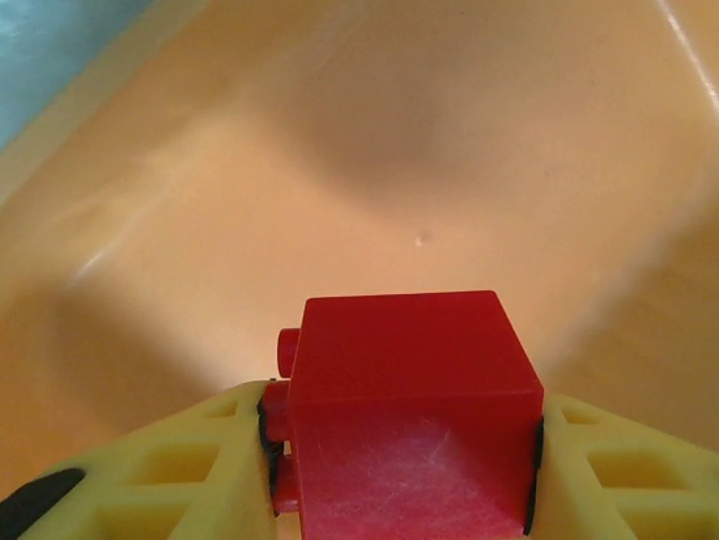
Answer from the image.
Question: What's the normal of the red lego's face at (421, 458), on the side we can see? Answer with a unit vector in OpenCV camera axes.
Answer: x=0.01, y=0.36, z=-0.93

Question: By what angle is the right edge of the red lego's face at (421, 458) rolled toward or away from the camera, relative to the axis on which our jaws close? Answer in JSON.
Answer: {"direction": "away", "degrees": 5}

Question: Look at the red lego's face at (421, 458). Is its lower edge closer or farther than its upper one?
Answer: Farther

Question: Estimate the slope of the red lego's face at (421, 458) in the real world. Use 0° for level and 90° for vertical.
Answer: 11 degrees

